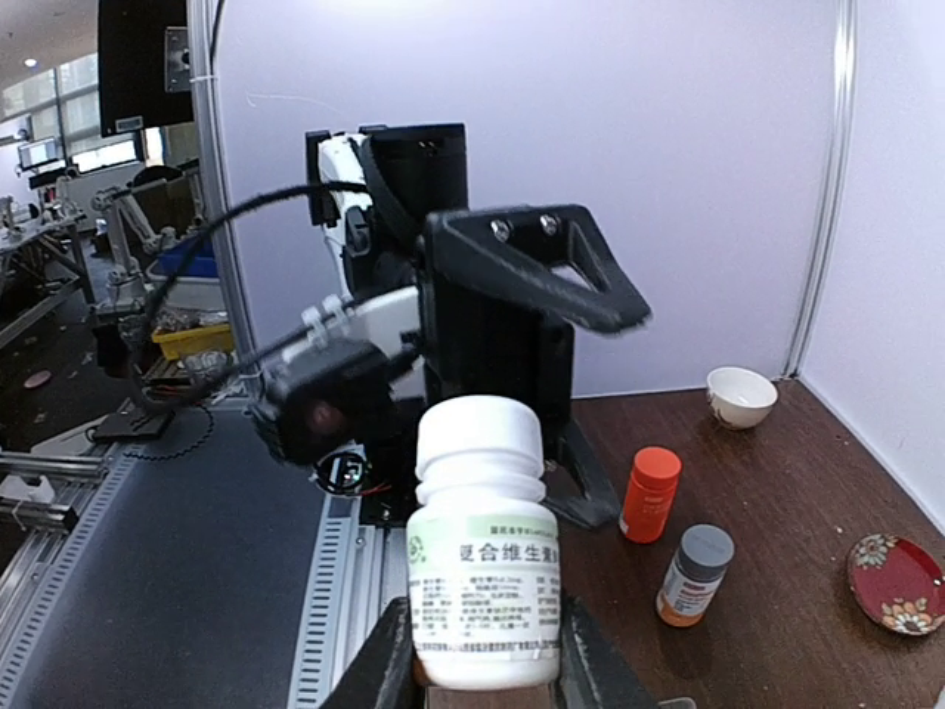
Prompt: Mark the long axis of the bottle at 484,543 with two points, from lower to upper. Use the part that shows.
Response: 490,690 and 479,396

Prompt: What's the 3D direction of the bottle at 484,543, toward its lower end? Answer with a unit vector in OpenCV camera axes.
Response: x=0.03, y=0.83, z=-0.56

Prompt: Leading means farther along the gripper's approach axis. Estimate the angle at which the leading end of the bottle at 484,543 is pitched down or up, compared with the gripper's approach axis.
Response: 32° up

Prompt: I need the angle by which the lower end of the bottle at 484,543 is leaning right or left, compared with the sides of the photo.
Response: 2° right

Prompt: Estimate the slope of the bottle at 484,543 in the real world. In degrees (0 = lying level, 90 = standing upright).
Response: 27°

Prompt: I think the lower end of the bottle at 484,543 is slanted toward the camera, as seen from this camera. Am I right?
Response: yes

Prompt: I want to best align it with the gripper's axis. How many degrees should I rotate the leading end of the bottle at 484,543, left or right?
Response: turn it 2° right

